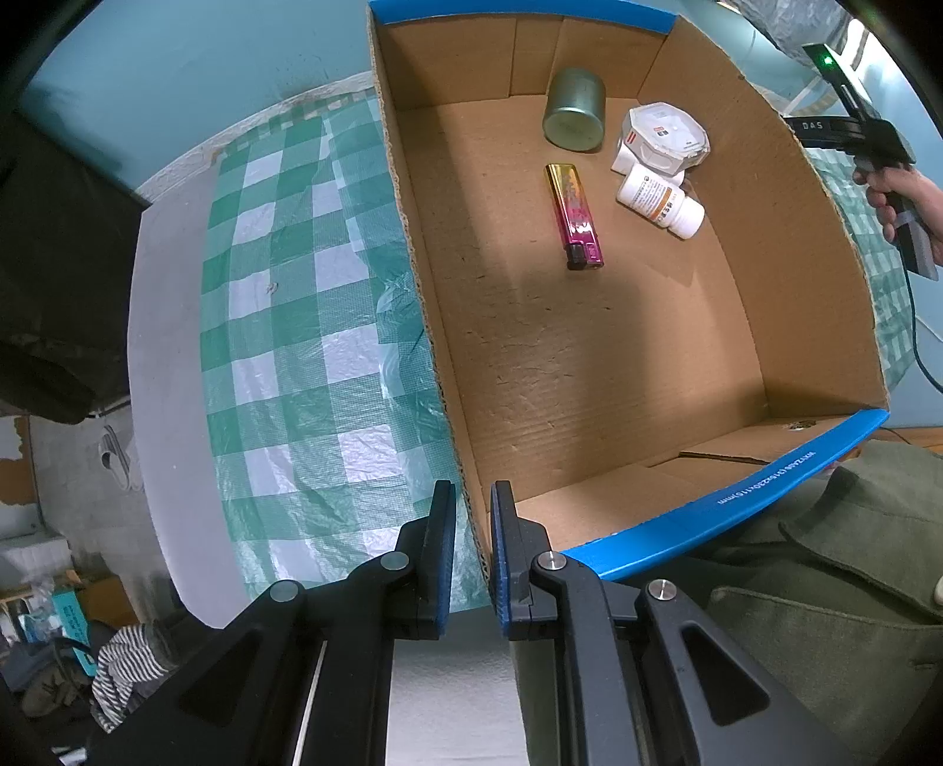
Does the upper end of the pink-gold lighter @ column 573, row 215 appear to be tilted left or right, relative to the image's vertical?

Left

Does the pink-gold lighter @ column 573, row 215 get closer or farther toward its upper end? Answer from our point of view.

Farther

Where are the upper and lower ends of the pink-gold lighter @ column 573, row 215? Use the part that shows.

column 557, row 162 and column 587, row 269

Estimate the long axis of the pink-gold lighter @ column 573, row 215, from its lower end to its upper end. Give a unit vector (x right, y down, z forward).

(-0.11, -0.98, 0.14)

